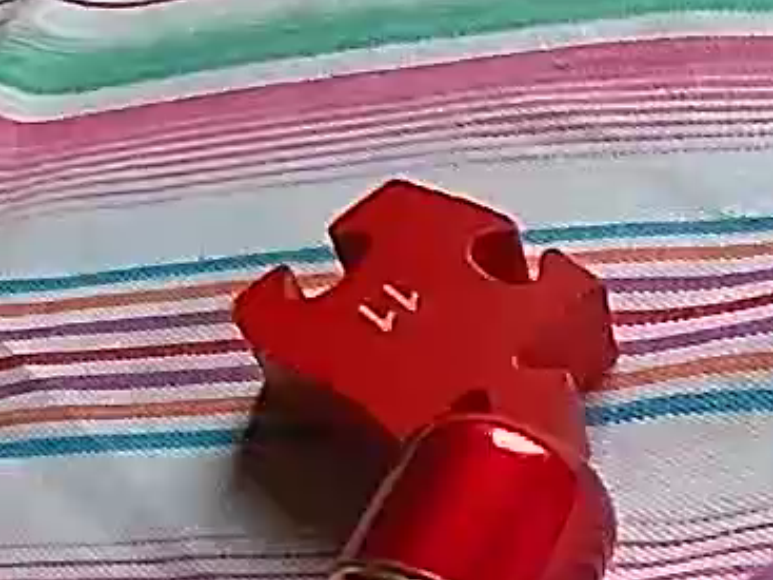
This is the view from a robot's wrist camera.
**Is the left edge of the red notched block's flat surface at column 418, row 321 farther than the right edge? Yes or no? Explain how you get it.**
Normal (right, down, forward): x=-0.27, y=-0.64, z=-0.72
Result: yes

